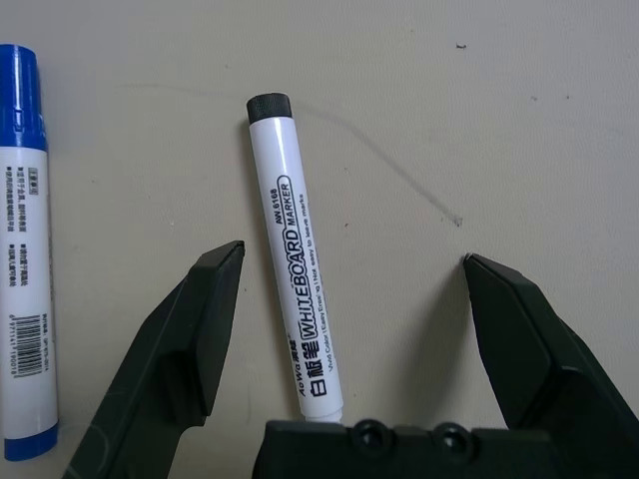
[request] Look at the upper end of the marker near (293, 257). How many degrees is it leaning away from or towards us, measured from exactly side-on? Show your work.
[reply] Ends: upper (264, 94); lower (324, 424)
Axis, lower to upper (right, down, forward): (-0.17, -0.98, -0.07)
Result: 7° towards.
